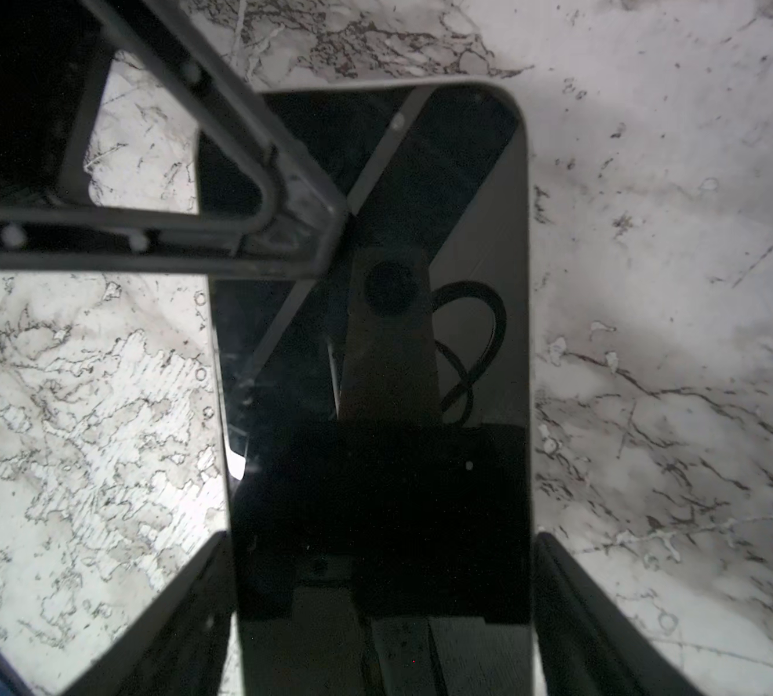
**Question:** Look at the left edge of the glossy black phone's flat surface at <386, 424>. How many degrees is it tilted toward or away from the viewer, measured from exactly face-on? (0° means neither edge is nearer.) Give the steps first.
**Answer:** Normal (right, down, forward): (-0.06, 0.12, -0.99)
Result: 3° away from the viewer.

